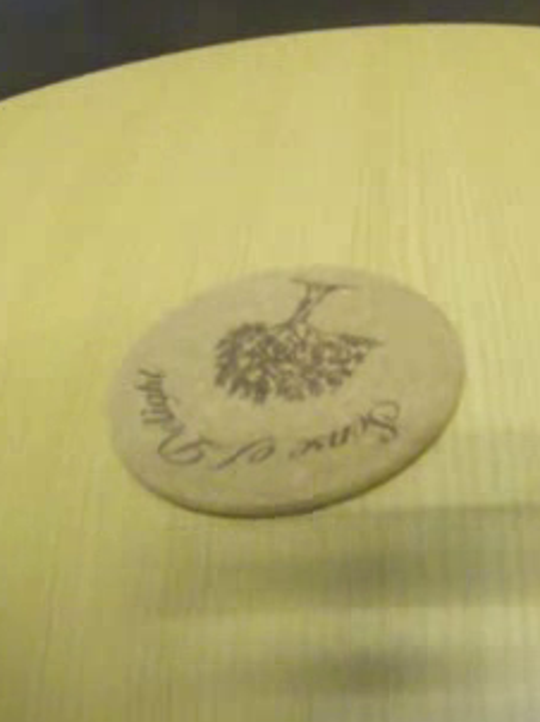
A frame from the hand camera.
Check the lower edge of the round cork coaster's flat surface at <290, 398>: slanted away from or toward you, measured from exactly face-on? Toward
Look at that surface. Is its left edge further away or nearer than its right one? Further away
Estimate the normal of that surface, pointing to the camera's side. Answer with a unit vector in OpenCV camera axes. [-0.20, -0.68, -0.70]
